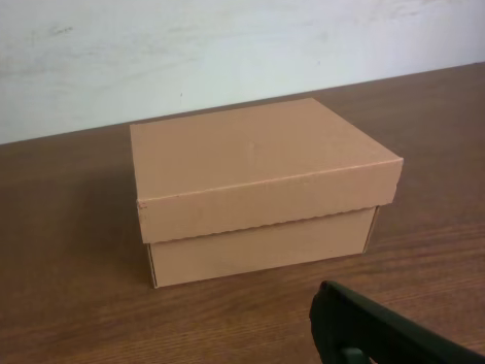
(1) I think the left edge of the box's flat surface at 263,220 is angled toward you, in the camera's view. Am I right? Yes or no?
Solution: Yes.
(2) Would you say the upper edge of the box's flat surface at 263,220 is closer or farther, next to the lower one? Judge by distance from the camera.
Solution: Closer.
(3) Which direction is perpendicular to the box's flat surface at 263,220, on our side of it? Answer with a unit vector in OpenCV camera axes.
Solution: (0.30, 0.59, -0.75)
